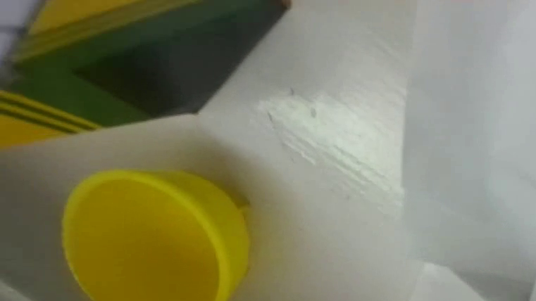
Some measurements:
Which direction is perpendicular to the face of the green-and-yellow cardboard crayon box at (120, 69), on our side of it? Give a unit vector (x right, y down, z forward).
(0.63, 0.75, -0.20)

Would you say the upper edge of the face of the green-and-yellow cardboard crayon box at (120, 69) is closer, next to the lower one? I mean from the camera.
Yes

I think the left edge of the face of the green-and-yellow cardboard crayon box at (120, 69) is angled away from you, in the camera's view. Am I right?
No

